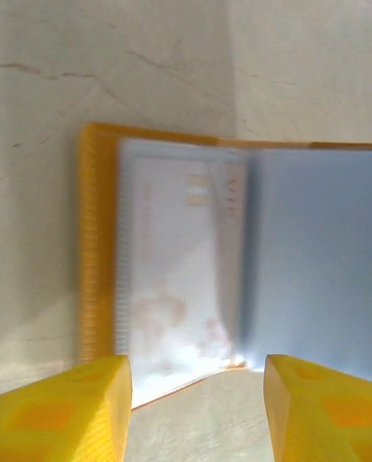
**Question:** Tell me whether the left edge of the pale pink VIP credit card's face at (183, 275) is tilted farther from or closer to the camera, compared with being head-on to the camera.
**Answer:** closer

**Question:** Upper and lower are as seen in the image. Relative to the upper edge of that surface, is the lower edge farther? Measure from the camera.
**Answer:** yes

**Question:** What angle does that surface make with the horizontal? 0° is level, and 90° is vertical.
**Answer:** 1 degree

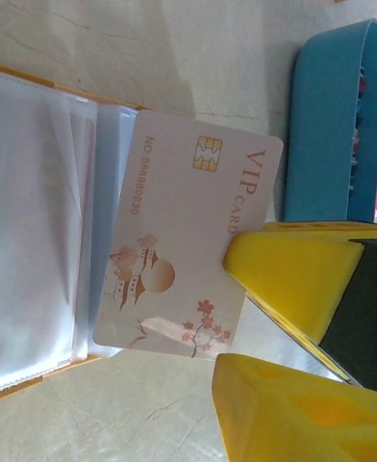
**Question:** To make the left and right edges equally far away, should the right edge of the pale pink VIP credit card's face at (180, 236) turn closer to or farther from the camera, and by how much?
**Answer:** turn it closer to the camera by 15 degrees

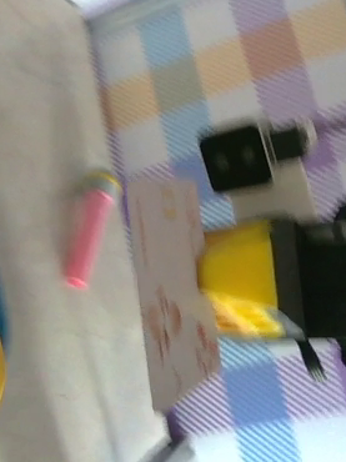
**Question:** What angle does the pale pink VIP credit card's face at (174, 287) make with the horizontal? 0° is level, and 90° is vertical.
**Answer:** 16 degrees

